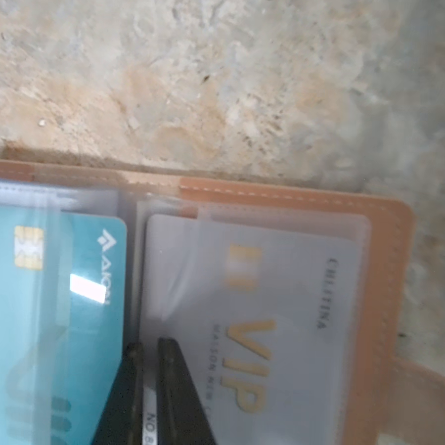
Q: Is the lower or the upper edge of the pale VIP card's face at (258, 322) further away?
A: lower
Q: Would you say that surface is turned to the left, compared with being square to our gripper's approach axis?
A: yes
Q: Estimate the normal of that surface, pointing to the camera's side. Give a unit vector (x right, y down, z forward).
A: x=0.05, y=0.26, z=-0.96
